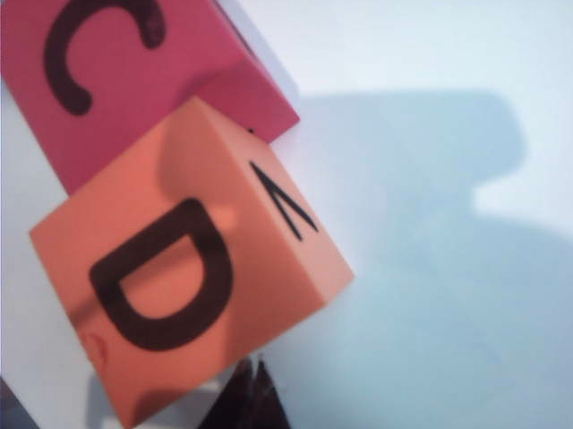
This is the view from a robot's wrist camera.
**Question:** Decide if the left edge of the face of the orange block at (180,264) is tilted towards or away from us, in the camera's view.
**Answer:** Away from us

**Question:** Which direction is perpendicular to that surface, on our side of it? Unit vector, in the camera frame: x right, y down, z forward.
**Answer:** (-0.27, -0.03, -0.96)

